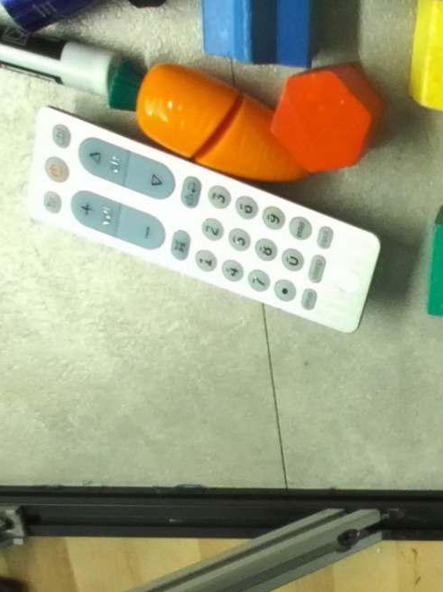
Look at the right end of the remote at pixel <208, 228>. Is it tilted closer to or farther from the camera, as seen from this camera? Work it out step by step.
Ends: right <369, 293>; left <25, 155>
Axis, left to right (right, down, forward): [0.91, 0.35, -0.22]
Result: closer
